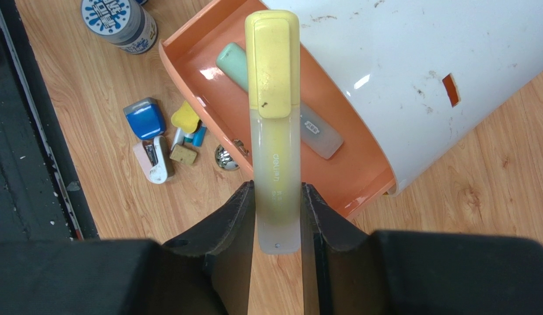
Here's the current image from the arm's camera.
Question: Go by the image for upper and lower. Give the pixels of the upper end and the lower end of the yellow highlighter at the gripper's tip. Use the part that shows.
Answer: x=272, y=10 and x=278, y=254

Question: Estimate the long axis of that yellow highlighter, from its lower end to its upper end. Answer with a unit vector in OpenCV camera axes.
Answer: [-0.03, -0.94, -0.33]

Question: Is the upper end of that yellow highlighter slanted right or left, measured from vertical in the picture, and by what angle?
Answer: left by 1°

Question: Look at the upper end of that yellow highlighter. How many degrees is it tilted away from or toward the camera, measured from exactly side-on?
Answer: toward by 18°

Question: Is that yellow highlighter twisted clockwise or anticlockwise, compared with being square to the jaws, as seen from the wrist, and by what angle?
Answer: anticlockwise by 1°

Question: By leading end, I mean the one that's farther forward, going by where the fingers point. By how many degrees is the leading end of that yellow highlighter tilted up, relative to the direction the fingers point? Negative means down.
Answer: 59

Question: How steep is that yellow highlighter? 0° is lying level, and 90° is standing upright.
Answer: 16°

